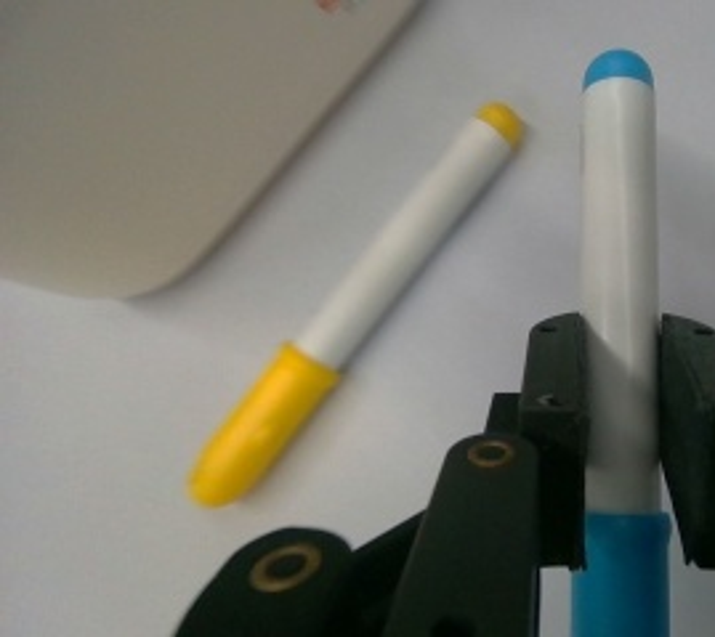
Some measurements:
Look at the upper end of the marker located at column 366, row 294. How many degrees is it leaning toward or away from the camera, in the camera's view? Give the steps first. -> Ends: upper column 510, row 110; lower column 203, row 504
Axis, lower to upper (right, down, forward): x=0.59, y=-0.81, z=-0.04
Result: 0°
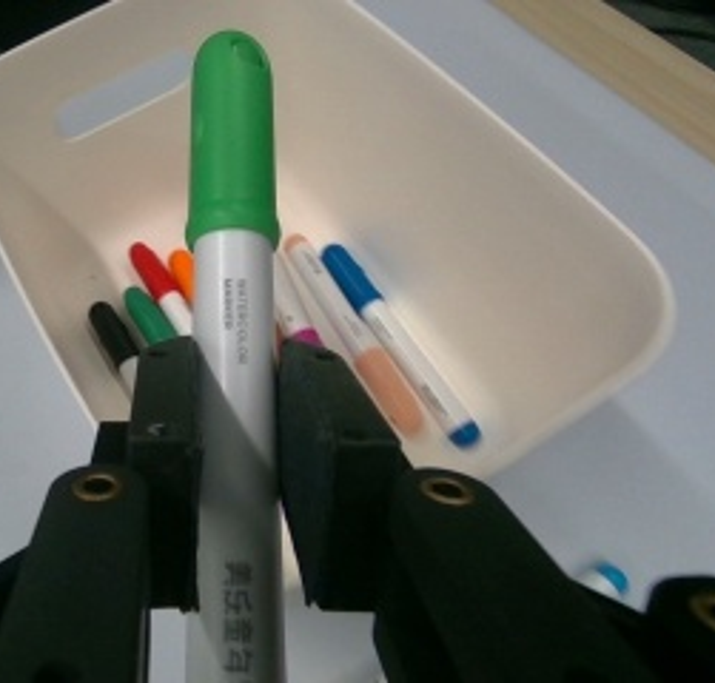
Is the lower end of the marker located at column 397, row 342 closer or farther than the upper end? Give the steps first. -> Ends: lower column 472, row 443; upper column 326, row 247
Axis, upper to lower (right, down, forward): x=0.54, y=0.79, z=-0.31
Result: closer
